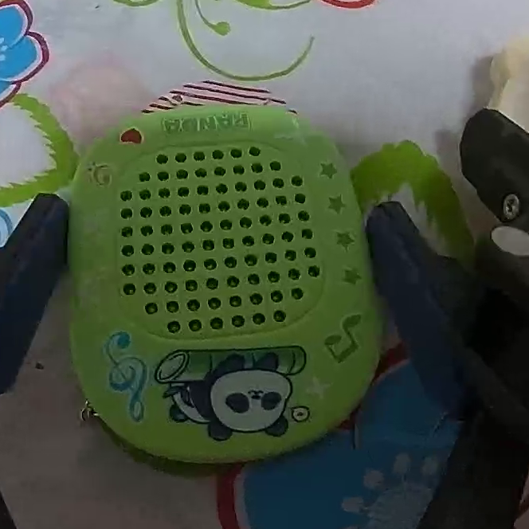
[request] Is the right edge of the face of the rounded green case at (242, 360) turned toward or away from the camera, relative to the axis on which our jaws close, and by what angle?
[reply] Toward by 1 degree.
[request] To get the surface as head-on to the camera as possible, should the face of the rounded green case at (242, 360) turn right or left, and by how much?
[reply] Turn it left by 3 degrees.
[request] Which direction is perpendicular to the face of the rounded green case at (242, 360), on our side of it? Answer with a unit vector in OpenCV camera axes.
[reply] x=0.08, y=-0.25, z=-0.96
